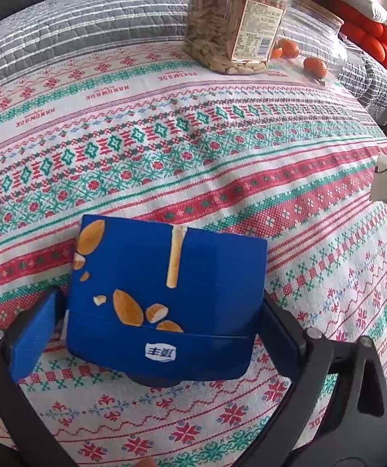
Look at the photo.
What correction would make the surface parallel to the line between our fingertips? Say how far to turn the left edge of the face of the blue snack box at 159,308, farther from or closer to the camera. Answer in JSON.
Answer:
{"turn": "closer", "degrees": 3}
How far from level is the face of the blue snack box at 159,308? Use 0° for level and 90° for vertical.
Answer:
6 deg
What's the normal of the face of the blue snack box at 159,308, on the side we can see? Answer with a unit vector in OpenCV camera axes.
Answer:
[0.14, -0.24, -0.96]
